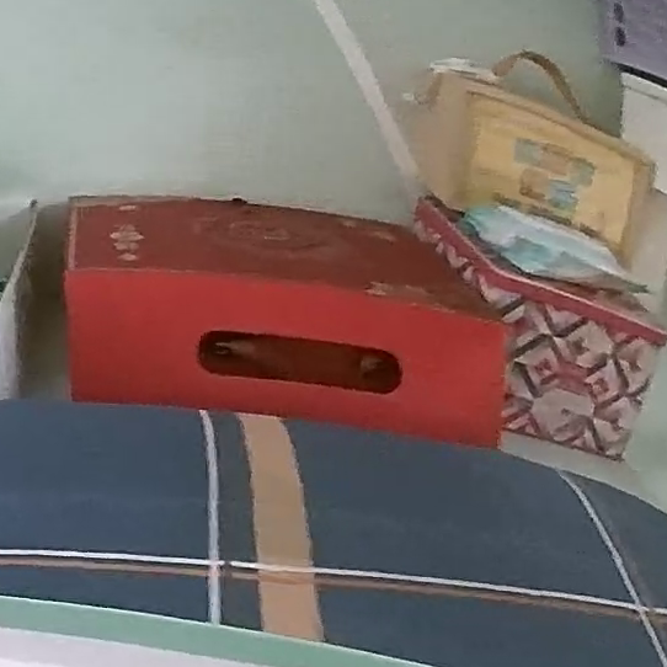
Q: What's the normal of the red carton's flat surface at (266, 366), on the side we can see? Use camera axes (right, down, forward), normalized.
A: (0.29, 0.02, -0.96)
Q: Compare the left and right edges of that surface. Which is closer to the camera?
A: The left edge
